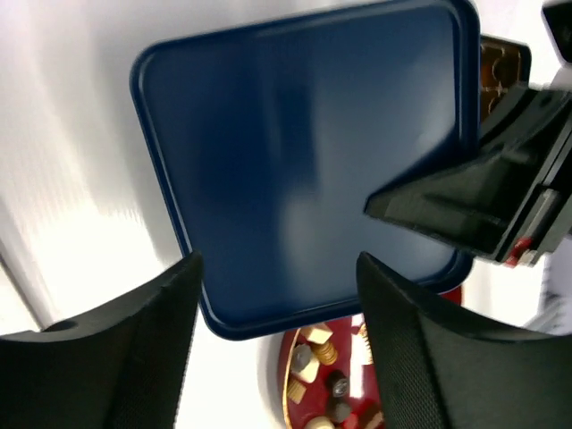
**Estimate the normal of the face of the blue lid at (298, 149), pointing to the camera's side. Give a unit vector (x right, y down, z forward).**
x=0.12, y=0.33, z=-0.94

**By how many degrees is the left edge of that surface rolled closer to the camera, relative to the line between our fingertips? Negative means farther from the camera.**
6

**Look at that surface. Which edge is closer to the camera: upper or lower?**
The upper edge.

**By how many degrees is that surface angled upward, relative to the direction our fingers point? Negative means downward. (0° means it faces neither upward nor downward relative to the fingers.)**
31

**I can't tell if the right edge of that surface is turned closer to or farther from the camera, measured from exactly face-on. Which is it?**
Farther from the camera.

